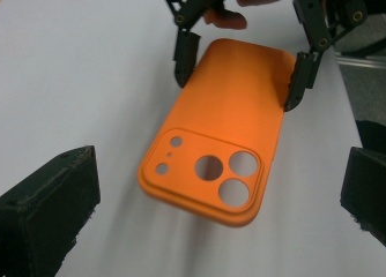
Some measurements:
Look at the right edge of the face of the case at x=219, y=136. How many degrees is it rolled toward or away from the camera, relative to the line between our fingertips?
0 degrees

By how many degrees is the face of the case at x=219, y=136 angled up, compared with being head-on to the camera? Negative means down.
35

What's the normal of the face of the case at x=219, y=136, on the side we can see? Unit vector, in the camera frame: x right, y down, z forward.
x=-0.01, y=-0.56, z=-0.83

